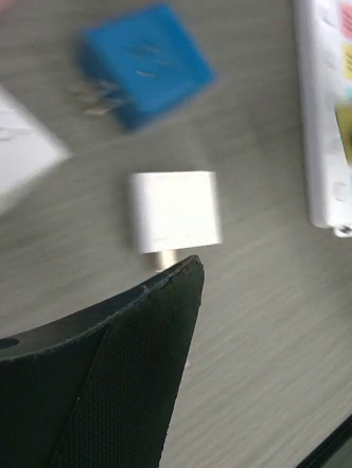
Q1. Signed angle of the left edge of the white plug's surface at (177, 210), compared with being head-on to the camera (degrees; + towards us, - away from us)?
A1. 15

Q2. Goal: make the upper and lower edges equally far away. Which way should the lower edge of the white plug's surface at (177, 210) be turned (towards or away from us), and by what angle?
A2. Turn it 5° away from us.

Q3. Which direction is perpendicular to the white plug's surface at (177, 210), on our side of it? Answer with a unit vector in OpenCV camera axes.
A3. [0.26, -0.03, -0.97]

